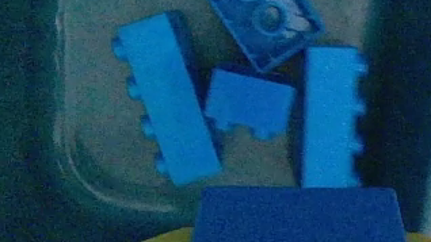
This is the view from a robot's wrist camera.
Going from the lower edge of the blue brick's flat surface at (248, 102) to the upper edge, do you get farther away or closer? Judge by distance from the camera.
Closer
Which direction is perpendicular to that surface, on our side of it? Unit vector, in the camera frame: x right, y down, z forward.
(-0.01, 0.25, -0.97)
